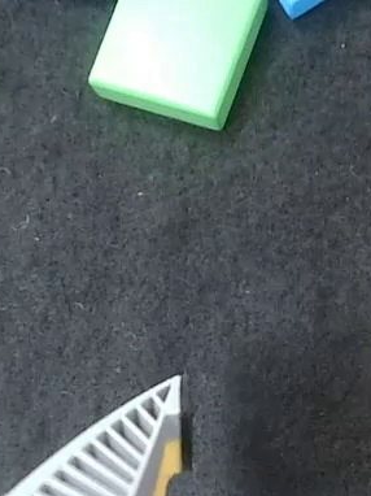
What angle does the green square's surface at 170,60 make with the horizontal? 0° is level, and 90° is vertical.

2 degrees

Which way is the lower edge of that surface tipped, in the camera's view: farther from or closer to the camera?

closer

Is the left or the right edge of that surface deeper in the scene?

left

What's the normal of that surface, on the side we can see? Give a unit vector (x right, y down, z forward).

x=-0.26, y=-0.18, z=-0.95

